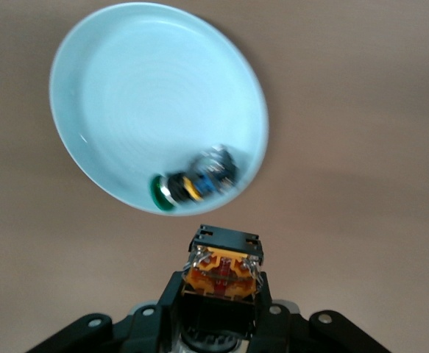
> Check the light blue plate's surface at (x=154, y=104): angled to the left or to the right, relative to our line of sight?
left
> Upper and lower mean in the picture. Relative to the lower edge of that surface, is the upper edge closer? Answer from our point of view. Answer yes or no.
yes
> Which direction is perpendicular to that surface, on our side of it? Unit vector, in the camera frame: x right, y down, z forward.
(-0.14, 0.48, -0.87)
